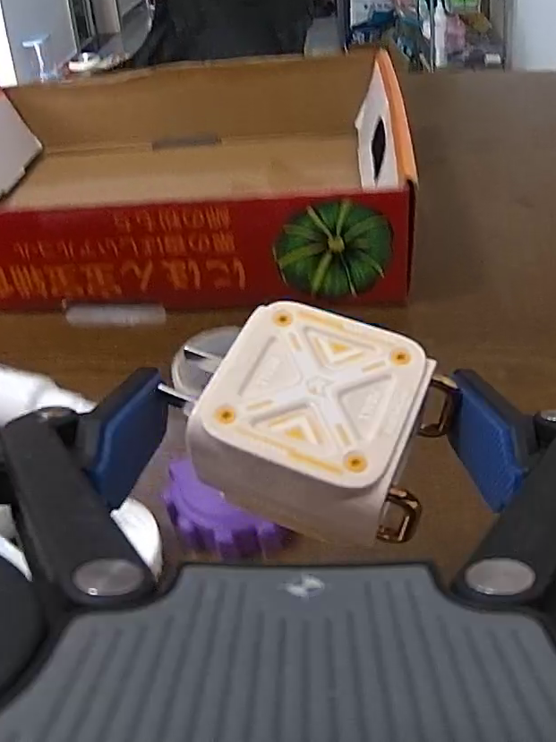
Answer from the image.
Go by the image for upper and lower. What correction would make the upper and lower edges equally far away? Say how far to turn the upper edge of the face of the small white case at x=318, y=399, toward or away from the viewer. Turn it 38° toward the viewer.
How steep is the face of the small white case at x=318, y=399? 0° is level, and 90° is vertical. 8°.
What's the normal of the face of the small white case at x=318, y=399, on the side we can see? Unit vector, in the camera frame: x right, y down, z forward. [-0.02, -0.65, -0.76]
